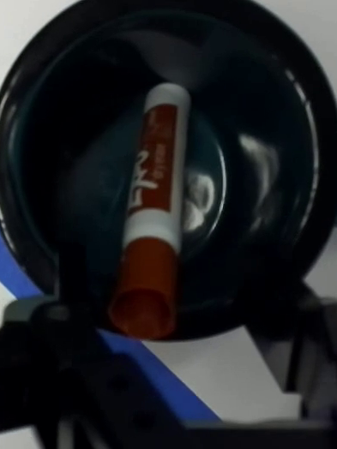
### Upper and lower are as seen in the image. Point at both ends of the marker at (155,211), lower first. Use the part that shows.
(142,339) and (168,83)

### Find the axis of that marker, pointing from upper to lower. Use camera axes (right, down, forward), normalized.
x=-0.05, y=0.64, z=-0.77

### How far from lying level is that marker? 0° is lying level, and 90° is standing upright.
47°

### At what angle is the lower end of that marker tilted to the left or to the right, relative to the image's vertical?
6° left

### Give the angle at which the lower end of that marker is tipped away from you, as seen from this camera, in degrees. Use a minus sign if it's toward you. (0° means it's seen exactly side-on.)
-54

